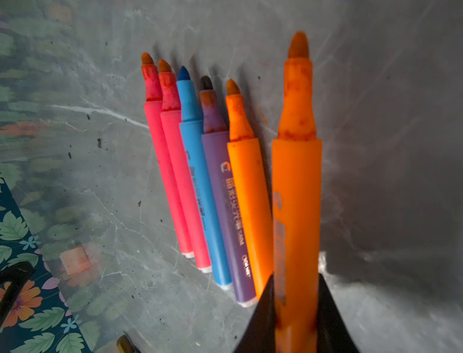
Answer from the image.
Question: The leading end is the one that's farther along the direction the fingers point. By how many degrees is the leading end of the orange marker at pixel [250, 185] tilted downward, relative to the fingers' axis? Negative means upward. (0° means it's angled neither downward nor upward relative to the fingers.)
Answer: -73

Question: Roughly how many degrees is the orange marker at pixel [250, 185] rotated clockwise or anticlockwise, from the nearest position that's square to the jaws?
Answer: Anticlockwise by 8°.

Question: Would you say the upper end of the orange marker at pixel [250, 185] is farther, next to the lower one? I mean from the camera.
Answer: Nope.

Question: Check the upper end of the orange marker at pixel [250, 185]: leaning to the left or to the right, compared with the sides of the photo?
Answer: To the left.

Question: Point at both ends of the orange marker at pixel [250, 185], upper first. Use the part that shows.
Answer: [233, 79] and [268, 295]

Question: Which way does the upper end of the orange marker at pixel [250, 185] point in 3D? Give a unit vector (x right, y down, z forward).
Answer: (-0.18, -0.97, -0.14)

